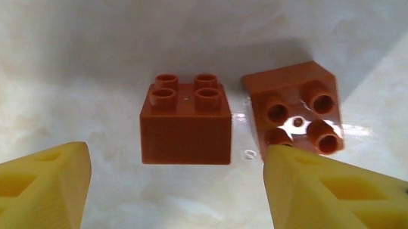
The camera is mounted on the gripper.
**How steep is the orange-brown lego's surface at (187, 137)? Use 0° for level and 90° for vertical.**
1°

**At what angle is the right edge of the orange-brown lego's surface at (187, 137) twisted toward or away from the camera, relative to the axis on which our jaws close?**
3° toward the camera

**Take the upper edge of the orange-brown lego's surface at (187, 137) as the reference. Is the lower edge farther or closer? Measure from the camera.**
farther

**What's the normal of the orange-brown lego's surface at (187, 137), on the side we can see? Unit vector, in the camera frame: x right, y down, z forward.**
x=0.03, y=0.43, z=-0.90

